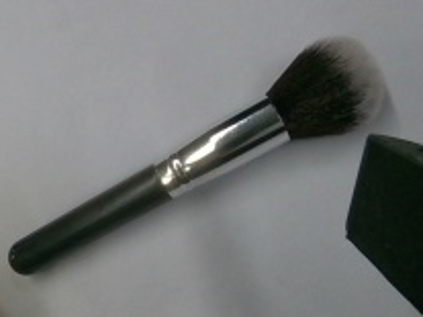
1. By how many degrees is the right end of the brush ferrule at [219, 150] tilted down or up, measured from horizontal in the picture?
30 deg up
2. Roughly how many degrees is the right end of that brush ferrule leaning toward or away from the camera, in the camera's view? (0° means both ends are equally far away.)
5 deg toward the camera
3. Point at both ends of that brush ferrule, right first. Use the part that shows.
[279, 116] and [162, 182]
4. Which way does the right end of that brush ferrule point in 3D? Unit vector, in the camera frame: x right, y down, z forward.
(0.87, -0.49, -0.11)
